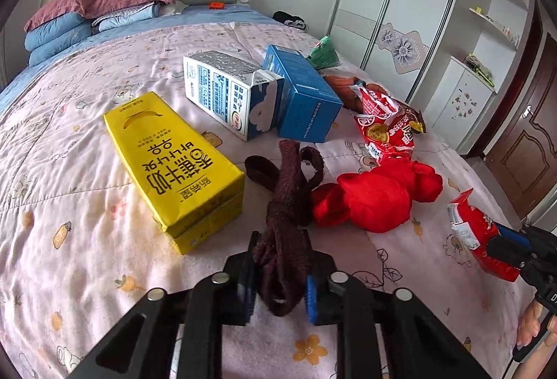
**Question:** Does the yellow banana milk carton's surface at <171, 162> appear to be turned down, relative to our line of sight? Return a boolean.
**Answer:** False

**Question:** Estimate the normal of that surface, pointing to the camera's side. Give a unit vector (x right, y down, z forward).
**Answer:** (0.19, -0.60, -0.78)

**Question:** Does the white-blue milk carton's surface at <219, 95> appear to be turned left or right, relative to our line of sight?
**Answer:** Left

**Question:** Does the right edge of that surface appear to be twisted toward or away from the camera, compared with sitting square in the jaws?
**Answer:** Toward the camera

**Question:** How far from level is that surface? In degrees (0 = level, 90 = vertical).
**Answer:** 89°

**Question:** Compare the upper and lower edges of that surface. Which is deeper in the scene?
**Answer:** The lower edge

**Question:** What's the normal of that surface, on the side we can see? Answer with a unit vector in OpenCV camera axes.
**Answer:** (-0.68, 0.49, -0.54)

